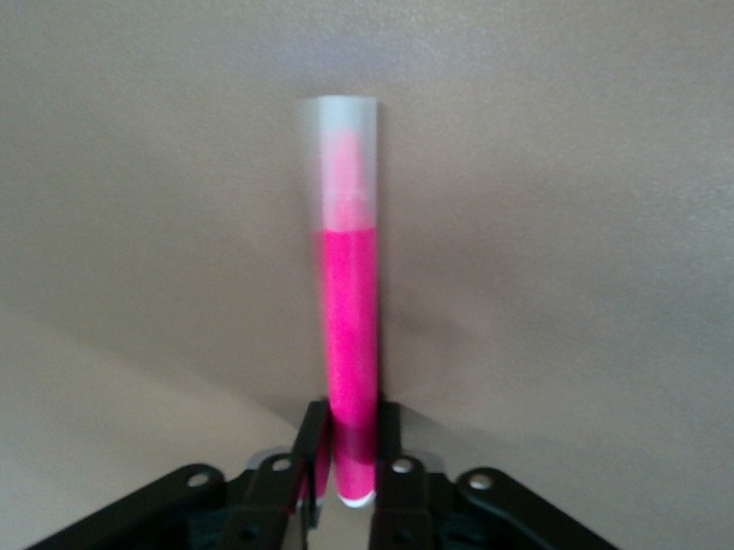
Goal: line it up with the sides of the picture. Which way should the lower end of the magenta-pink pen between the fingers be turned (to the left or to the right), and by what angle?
Turn it to the left by 2 degrees.
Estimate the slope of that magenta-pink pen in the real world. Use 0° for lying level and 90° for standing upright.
3 degrees.
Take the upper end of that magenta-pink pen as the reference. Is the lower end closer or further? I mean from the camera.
Further.
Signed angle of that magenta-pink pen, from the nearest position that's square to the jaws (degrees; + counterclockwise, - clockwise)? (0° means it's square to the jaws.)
0
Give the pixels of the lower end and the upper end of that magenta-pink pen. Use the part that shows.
(357, 506) and (345, 96)
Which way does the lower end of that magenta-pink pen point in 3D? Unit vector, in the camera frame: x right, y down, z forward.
x=0.02, y=0.96, z=0.28
